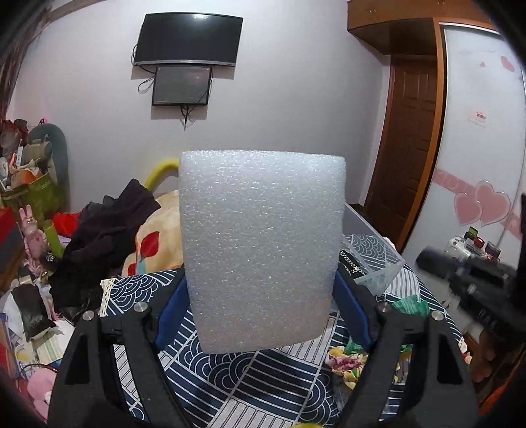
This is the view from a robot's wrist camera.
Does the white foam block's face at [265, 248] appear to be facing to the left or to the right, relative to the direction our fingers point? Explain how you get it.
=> Normal (right, down, forward): x=0.22, y=0.16, z=-0.96
Fingers: x=-0.01, y=-0.27, z=0.96
Result: Right.
